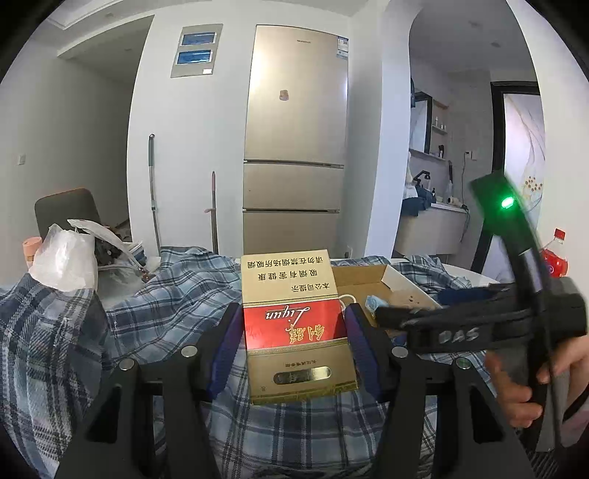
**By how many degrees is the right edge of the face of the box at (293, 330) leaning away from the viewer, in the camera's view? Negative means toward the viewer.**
4

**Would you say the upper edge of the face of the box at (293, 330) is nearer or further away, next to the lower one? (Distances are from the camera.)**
further away

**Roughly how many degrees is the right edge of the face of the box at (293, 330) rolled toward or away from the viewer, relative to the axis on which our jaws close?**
3° away

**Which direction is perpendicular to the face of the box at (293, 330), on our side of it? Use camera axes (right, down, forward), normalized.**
[0.07, -0.56, -0.83]

